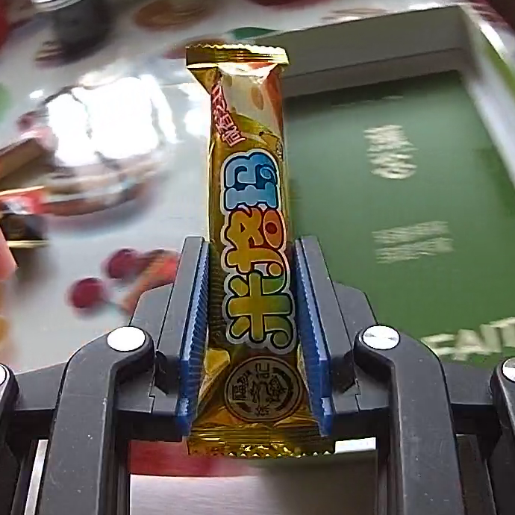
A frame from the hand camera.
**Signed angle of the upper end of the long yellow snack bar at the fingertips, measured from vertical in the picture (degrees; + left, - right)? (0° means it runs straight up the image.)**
2

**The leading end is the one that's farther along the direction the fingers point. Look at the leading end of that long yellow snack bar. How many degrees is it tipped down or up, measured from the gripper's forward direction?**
41 deg up

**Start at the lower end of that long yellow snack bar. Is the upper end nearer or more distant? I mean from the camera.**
More distant

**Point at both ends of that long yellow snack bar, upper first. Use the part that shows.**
[242, 41] and [257, 458]

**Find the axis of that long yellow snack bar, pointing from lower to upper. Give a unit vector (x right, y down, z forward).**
x=-0.04, y=-0.95, z=0.32

